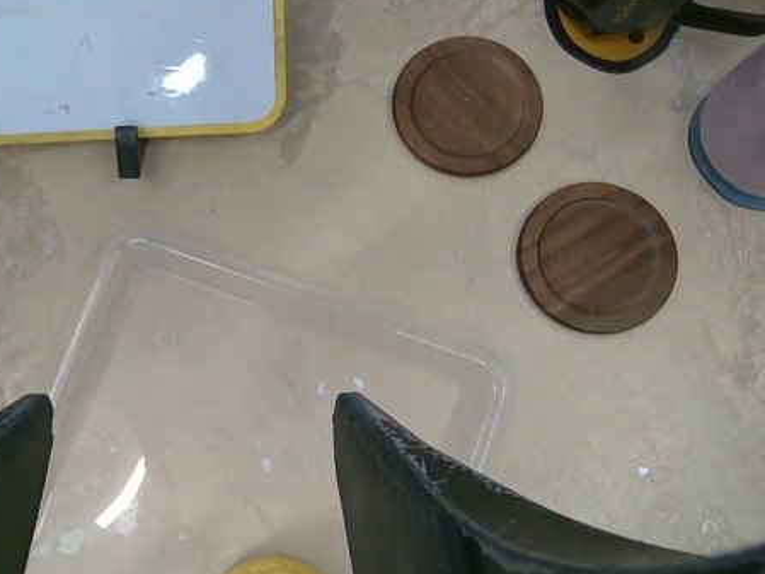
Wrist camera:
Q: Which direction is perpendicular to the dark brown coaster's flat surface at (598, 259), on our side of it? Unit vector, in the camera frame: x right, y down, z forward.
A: (0.15, -0.15, -0.98)
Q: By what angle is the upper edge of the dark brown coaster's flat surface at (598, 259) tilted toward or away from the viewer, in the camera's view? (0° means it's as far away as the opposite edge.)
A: away from the viewer by 12 degrees
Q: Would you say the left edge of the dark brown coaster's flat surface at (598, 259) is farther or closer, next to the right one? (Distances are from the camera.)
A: closer
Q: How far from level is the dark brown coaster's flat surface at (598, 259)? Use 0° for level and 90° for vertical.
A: 1 degree
